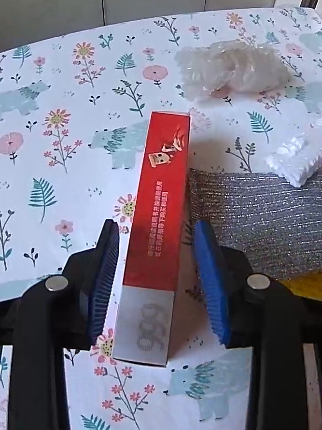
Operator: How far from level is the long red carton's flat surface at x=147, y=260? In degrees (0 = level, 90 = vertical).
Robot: 1°
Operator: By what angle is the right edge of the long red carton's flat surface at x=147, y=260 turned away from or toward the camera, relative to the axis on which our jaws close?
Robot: Away from the camera by 1°
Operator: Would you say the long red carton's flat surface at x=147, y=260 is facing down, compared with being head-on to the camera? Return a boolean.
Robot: False
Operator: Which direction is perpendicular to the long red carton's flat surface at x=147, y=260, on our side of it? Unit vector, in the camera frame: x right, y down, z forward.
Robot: [0.04, -0.42, -0.91]
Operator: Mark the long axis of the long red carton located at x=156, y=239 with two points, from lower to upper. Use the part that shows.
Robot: x=141, y=363 and x=170, y=112
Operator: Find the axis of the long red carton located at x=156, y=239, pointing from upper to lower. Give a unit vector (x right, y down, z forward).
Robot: [-0.10, 0.90, -0.42]
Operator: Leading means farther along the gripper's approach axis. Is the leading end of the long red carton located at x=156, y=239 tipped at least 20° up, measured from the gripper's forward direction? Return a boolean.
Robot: True
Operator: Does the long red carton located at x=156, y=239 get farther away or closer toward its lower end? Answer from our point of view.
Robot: Closer
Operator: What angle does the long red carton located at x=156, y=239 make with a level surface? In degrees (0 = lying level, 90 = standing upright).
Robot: 1°
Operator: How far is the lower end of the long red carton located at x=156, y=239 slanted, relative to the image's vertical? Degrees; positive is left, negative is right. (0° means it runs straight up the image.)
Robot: 7
